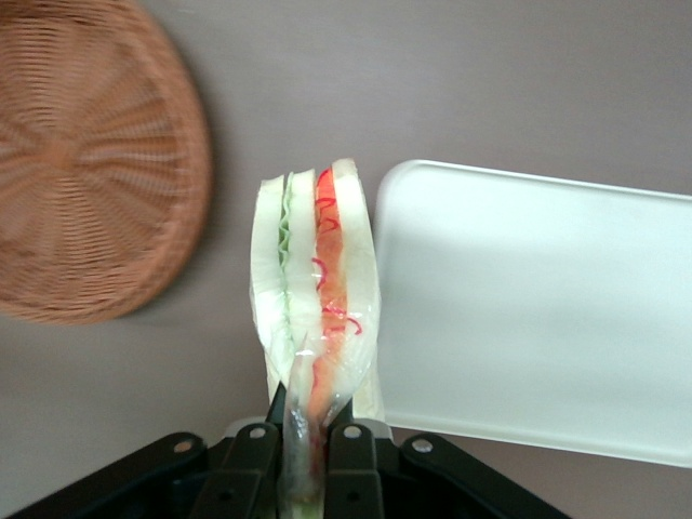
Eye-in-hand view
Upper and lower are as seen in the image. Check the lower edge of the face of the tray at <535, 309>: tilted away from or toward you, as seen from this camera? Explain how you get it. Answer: Normal (right, down, forward): (-0.07, 0.26, -0.96)
Result: away
